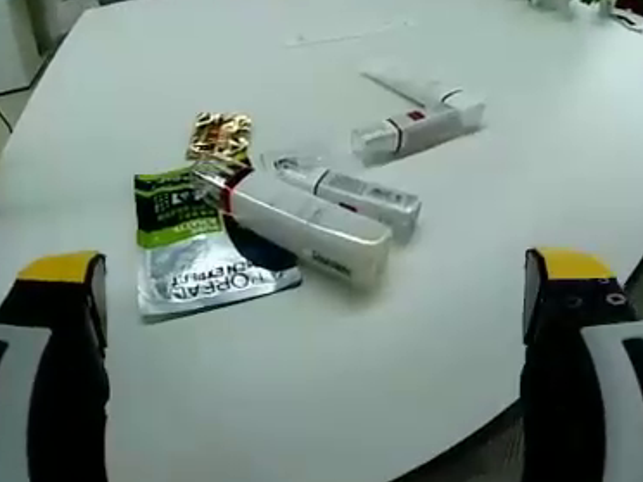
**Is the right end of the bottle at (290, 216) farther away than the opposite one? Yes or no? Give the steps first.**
Ends: right (387, 263); left (196, 163)
Axis, left to right (right, down, forward): [0.84, 0.44, -0.32]
Result: no

